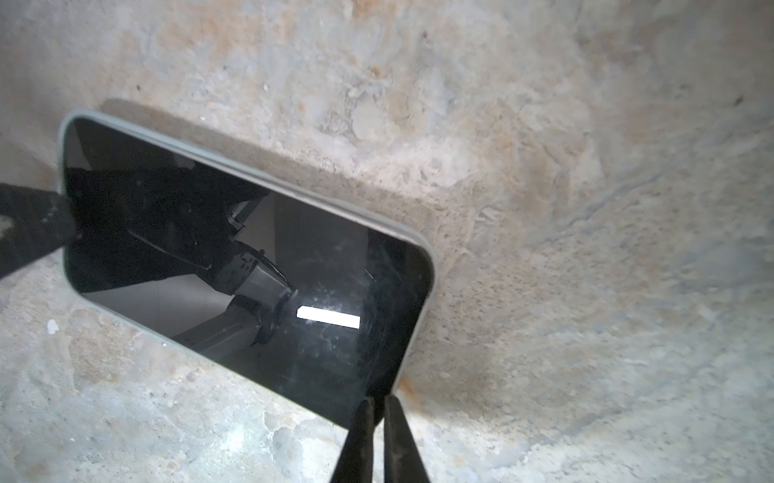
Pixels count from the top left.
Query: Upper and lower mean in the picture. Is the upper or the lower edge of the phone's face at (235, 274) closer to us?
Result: The upper edge.
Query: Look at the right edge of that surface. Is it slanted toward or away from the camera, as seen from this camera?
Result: Toward the camera.
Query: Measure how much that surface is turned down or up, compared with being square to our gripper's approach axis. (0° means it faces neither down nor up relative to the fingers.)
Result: 13 degrees up.
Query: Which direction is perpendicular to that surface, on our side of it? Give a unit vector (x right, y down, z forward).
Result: x=-0.11, y=0.16, z=-0.98
